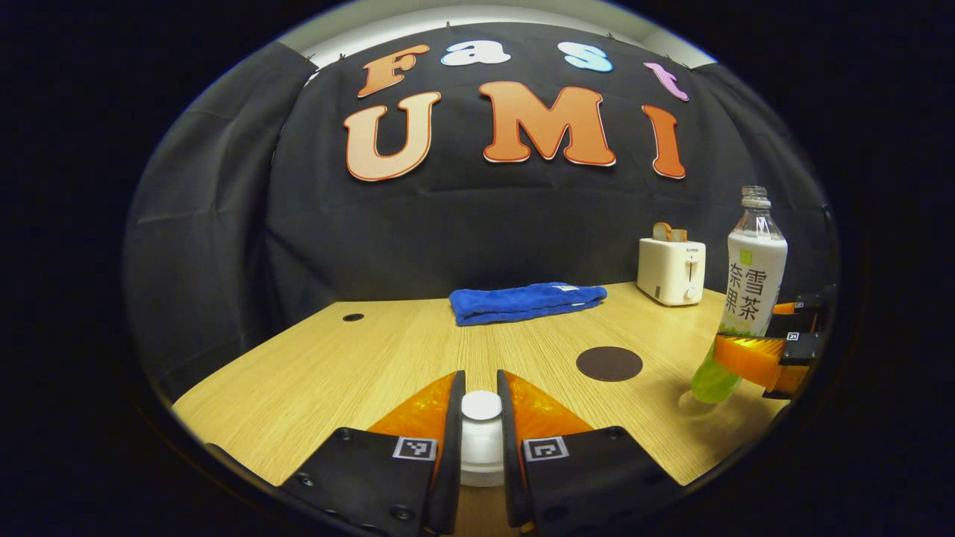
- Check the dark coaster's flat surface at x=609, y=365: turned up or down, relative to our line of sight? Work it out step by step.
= Normal (right, down, forward): (-0.12, -0.98, -0.16)
Result: up
